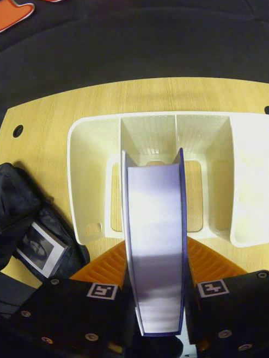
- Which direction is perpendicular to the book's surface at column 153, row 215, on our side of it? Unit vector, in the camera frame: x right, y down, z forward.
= [-0.12, -0.14, -0.98]
